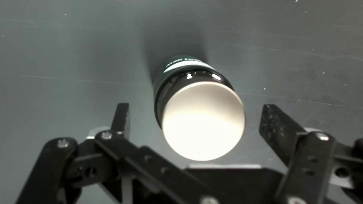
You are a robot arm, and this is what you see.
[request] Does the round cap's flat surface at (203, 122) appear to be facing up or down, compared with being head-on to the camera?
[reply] Down.
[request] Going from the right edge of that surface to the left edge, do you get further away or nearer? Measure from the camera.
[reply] Nearer.
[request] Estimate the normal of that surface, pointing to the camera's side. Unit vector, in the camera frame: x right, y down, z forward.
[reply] x=0.10, y=0.30, z=-0.95
